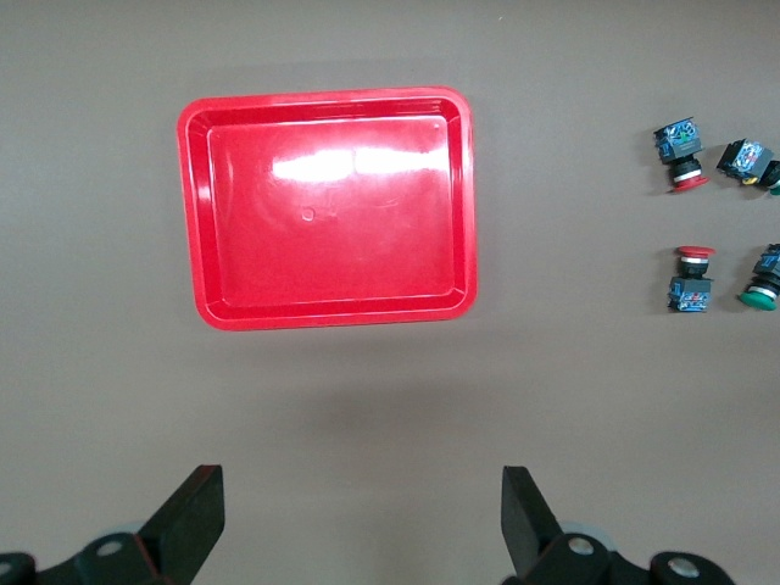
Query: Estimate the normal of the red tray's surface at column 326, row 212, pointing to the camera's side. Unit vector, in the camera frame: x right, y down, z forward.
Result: [0.01, 0.13, -0.99]
